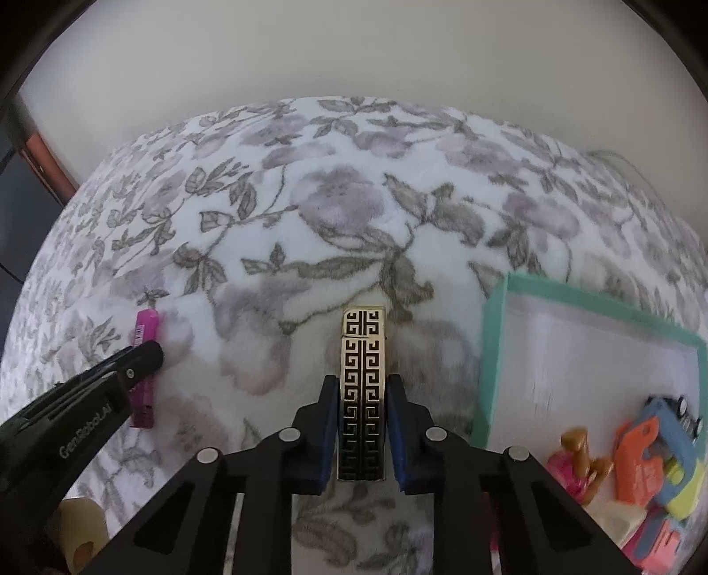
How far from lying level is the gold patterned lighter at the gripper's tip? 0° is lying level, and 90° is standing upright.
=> 0 degrees
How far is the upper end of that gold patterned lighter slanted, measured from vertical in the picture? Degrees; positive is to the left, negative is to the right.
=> -1
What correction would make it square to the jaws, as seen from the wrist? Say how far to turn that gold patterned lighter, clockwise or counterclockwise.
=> Turn it 1 degree CCW
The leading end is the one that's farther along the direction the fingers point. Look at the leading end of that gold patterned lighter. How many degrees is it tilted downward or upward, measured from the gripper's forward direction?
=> 52 degrees up
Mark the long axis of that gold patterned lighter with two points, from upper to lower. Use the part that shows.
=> (364, 305) and (362, 481)
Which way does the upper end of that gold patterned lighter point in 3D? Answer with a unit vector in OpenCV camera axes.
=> (0.02, -0.88, 0.47)
